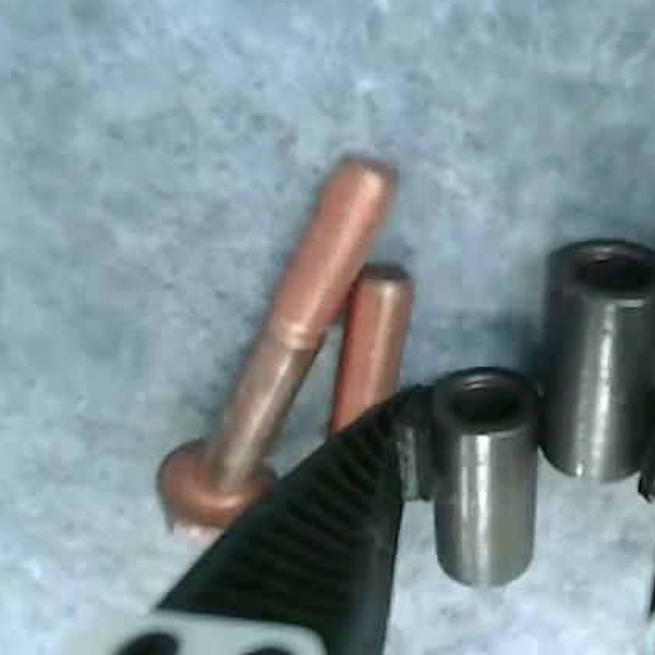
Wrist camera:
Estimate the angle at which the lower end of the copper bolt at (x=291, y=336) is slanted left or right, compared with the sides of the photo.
left by 27 deg
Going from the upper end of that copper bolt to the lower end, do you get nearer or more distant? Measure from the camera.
more distant
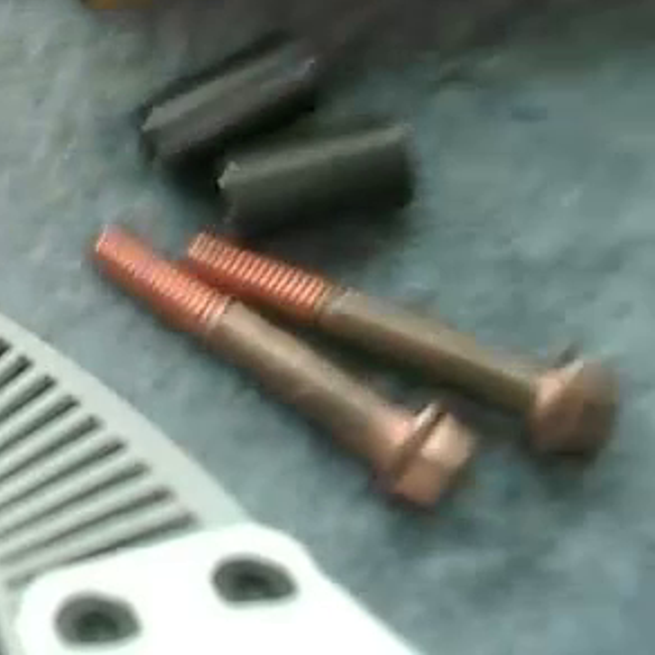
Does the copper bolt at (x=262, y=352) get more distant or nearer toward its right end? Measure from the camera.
nearer
